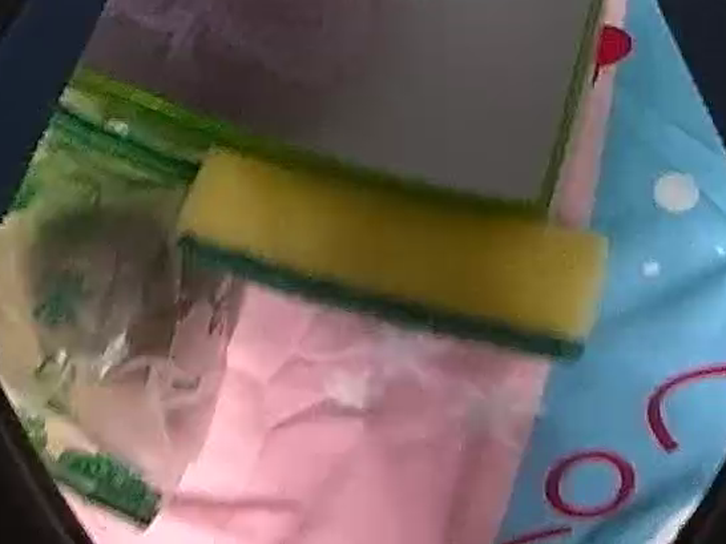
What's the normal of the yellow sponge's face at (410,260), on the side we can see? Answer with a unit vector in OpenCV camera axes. x=-0.26, y=-0.10, z=-0.96
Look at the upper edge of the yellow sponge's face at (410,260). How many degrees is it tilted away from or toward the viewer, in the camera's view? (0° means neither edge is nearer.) 6 degrees away from the viewer
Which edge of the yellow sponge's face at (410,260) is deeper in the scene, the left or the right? The left edge
